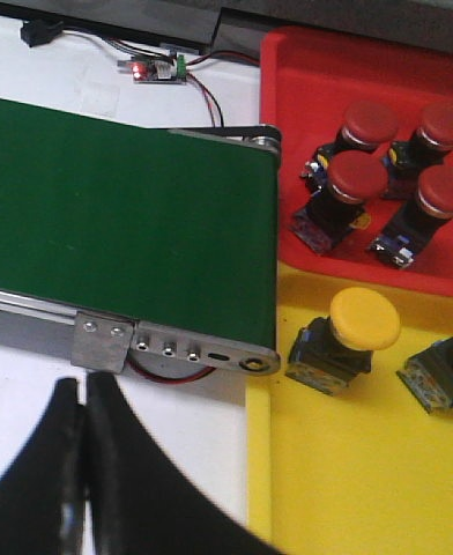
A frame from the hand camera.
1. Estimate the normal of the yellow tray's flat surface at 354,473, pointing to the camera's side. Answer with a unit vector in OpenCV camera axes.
x=0.27, y=-0.53, z=-0.81
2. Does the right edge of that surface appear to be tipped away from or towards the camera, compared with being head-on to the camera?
Away from the camera.
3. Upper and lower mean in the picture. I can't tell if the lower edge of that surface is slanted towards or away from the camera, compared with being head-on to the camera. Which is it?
Towards the camera.
